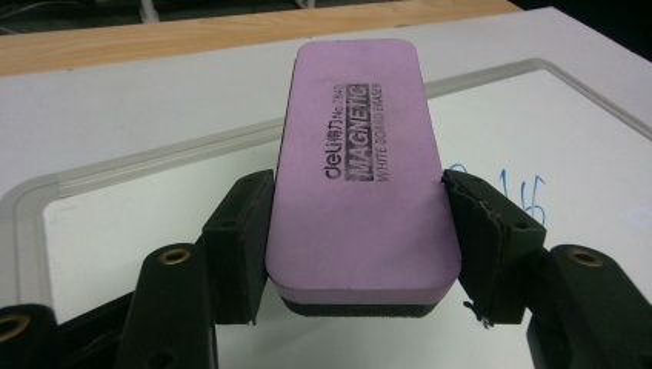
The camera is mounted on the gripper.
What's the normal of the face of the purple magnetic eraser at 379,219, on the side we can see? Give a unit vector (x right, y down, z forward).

[0.02, -0.51, -0.86]

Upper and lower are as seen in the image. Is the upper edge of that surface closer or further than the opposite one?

further

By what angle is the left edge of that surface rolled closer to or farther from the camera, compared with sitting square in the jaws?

1° closer

